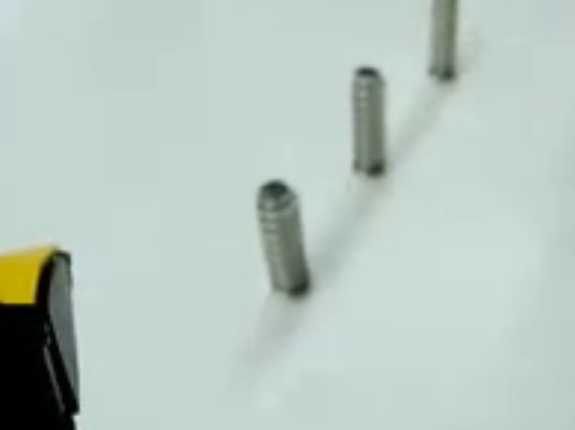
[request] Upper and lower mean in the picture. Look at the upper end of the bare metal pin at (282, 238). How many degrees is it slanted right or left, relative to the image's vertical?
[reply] Left by 9°
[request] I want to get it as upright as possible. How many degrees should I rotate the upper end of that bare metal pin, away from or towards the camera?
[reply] Turn it towards the camera by 1°
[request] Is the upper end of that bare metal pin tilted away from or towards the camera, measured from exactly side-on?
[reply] Towards
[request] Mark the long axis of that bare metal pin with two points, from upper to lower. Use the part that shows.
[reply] (273, 181) and (291, 294)
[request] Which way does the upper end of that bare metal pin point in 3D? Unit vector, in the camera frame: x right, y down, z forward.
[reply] [-0.08, -0.67, -0.73]
